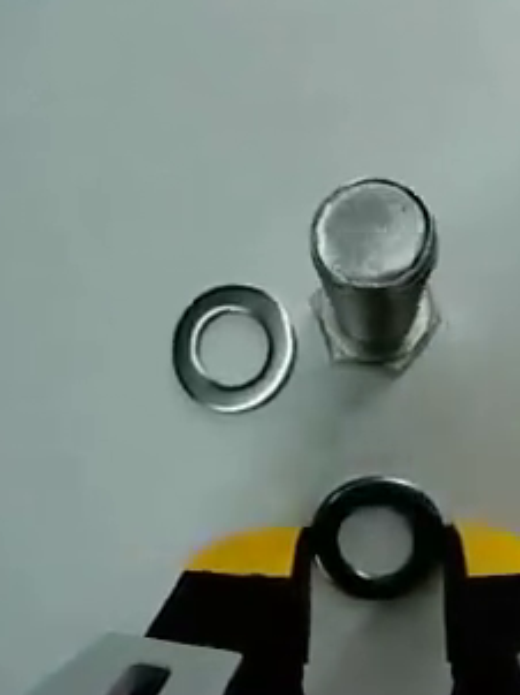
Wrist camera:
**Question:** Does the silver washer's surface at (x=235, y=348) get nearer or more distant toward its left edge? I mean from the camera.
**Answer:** More distant

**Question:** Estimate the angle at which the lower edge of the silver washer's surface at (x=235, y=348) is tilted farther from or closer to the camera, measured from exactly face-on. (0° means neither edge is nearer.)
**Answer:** Closer to the camera by 7°

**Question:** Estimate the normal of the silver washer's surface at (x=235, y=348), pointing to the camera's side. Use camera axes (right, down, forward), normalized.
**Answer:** x=-0.23, y=-0.12, z=-0.97

